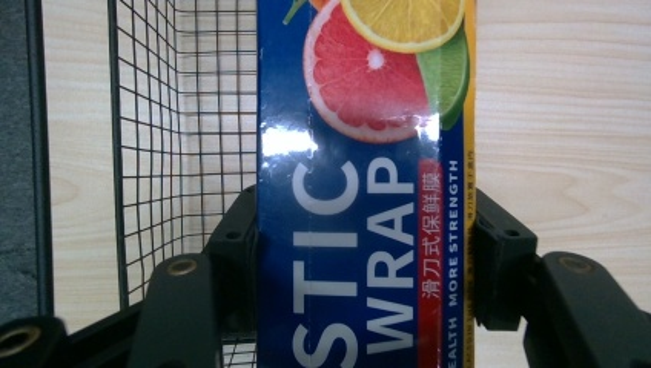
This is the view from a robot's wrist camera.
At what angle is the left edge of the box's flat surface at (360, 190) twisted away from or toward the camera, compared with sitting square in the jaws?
away by 2°
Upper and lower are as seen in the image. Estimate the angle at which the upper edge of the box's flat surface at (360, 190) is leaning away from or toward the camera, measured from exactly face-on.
toward by 1°
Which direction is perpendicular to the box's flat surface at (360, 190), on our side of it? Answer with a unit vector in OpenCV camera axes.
x=-0.03, y=0.00, z=-1.00
